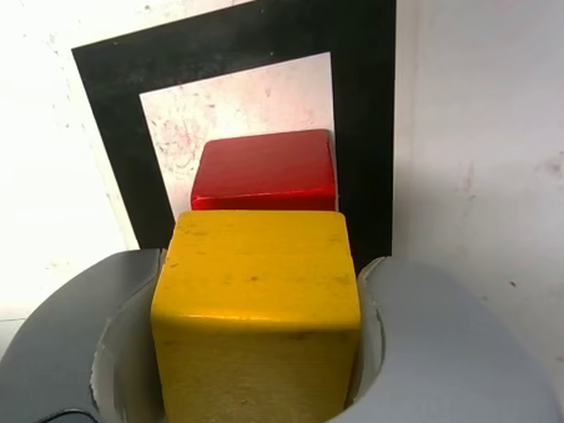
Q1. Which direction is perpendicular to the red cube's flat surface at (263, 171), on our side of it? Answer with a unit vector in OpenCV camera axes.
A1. (-0.04, -0.86, -0.51)

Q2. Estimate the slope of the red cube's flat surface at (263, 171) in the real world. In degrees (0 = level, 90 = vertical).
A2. 88 deg

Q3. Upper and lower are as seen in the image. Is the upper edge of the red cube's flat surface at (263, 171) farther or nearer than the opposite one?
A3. farther

